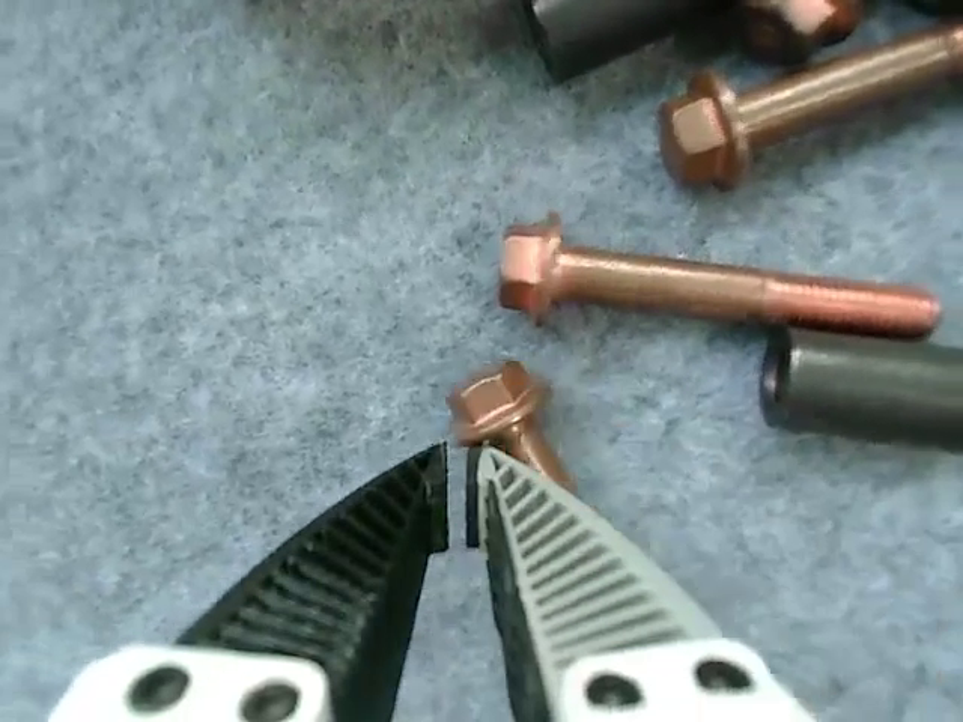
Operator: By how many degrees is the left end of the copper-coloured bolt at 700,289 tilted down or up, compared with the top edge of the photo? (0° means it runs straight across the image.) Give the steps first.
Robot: Ends: left 501,264; right 938,319
Result: Up by 7°.
